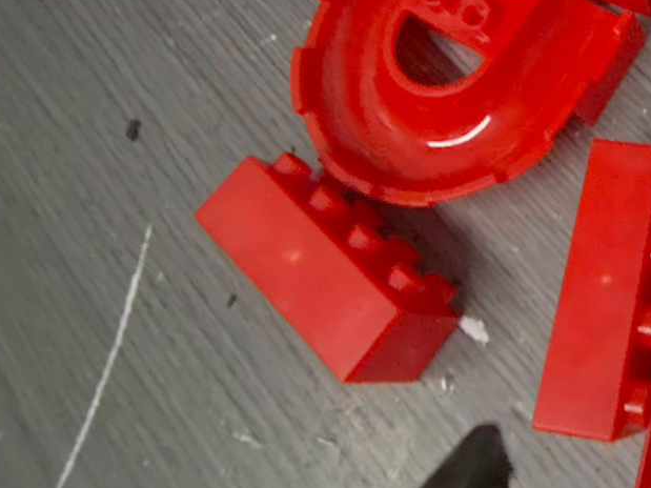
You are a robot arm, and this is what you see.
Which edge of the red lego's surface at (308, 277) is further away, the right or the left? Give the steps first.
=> Normal (right, down, forward): [-0.57, -0.18, -0.80]
Result: Left
